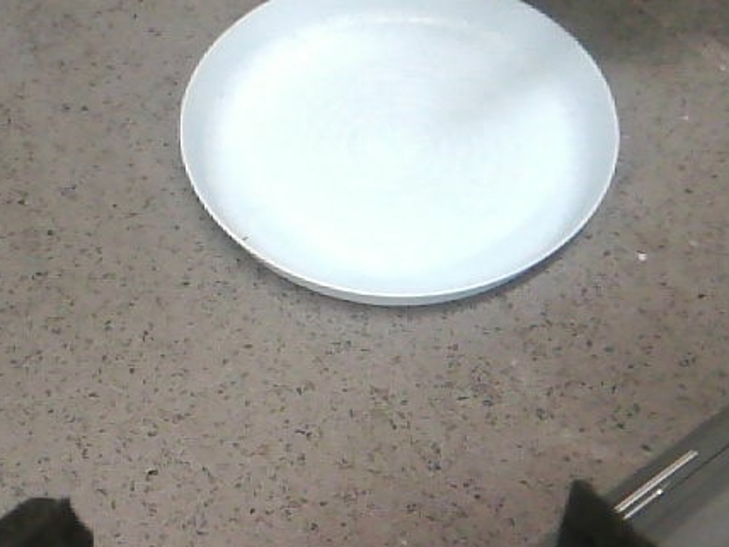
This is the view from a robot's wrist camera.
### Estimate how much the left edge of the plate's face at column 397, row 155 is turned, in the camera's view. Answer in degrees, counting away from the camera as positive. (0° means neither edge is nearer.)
-4

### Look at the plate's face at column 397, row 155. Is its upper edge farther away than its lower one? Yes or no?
yes

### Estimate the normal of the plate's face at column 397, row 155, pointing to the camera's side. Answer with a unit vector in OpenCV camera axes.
[0.02, -0.57, -0.82]

